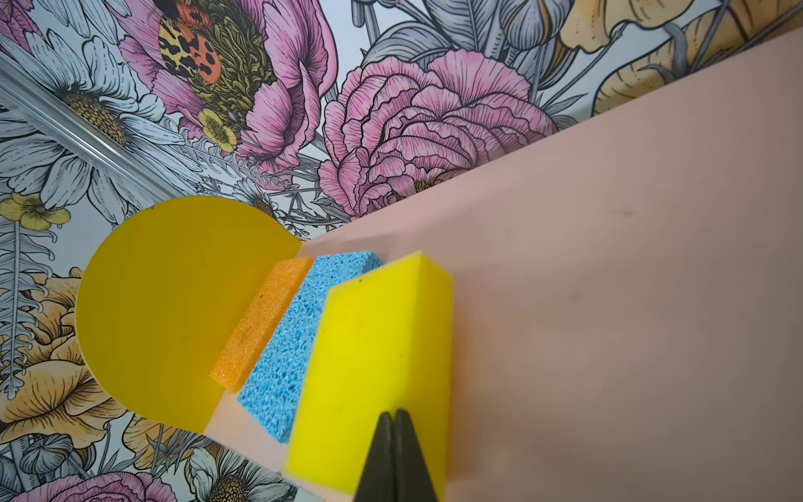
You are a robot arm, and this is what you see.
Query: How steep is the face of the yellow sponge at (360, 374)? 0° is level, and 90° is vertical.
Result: 6°
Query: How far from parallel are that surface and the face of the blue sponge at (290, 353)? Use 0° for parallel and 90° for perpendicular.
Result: 6°
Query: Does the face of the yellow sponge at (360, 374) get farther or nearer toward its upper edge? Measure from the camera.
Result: Farther
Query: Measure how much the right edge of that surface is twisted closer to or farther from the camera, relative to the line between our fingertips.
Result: Closer to the camera by 42°
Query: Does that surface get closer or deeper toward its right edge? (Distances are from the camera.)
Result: Closer
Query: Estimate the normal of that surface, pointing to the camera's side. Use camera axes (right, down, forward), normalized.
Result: [-0.65, -0.50, -0.57]
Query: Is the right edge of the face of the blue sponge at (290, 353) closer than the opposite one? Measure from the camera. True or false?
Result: True
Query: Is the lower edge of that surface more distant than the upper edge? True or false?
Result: False
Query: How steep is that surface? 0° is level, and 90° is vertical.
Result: 1°
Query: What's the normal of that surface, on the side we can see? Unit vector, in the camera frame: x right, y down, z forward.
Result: [-0.59, -0.59, -0.55]
